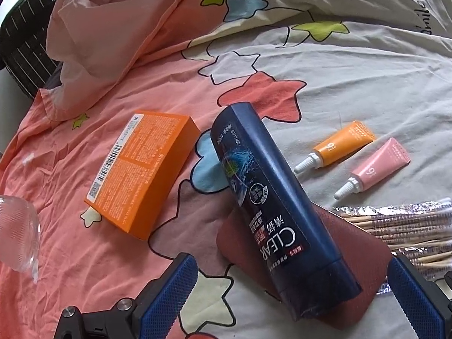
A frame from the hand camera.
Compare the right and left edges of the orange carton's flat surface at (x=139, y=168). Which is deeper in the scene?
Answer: Left
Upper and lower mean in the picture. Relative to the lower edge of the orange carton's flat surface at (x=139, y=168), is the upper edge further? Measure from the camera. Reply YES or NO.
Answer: YES
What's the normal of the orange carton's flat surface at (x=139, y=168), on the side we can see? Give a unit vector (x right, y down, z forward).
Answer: x=-0.32, y=-0.48, z=-0.82
